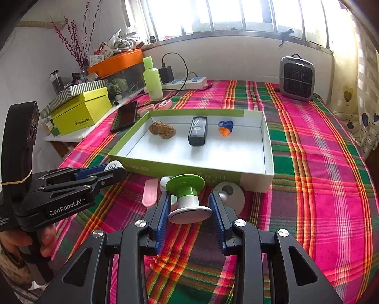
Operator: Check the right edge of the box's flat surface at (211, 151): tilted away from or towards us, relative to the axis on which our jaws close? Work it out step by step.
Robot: Normal (right, down, forward): [-0.18, -0.72, -0.67]
Line between the fingertips: [1.00, 0.00, 0.01]
Result: towards
